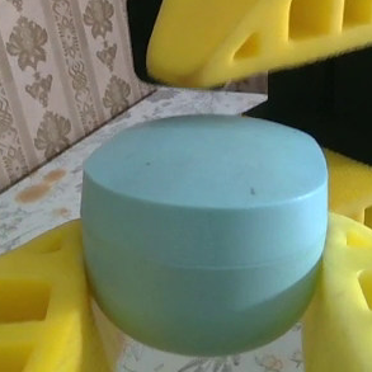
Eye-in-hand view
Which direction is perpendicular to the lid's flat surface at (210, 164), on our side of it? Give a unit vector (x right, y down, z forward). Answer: (0.02, -0.88, -0.48)
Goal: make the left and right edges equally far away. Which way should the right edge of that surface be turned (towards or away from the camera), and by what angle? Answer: turn it towards the camera by 4 degrees
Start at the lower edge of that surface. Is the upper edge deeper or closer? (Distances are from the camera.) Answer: deeper
